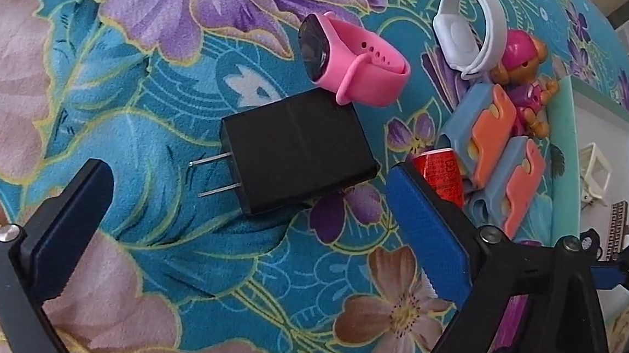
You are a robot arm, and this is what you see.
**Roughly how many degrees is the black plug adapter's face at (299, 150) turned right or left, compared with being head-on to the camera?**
right by 13 deg

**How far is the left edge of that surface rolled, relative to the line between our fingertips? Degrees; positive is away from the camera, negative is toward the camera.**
-3

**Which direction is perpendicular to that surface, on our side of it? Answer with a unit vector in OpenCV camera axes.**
(0.26, -0.08, -0.96)

